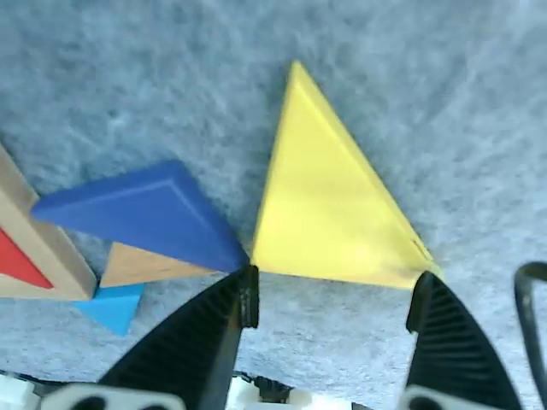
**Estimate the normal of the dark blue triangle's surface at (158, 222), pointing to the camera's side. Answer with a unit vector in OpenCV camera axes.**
(-0.08, 0.75, -0.66)

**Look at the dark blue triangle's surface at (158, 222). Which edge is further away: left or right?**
left

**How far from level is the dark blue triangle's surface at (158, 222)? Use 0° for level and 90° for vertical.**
1 degree

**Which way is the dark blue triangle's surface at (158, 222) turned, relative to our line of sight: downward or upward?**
down

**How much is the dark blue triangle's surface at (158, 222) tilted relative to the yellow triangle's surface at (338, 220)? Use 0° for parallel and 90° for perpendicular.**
5 degrees

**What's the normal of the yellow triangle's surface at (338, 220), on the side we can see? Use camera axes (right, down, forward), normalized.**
(-0.06, 0.69, -0.72)

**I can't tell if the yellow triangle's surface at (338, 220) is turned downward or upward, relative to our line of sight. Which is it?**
down

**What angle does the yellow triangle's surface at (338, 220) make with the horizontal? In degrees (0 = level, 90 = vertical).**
5 degrees

